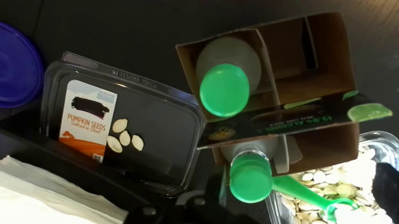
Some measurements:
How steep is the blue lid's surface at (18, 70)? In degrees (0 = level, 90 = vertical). 2 deg
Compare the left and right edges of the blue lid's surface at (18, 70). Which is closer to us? the right edge
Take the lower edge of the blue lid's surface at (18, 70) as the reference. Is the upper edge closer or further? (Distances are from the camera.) closer
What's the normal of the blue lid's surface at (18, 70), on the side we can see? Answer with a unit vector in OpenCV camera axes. x=-0.16, y=0.28, z=-0.95
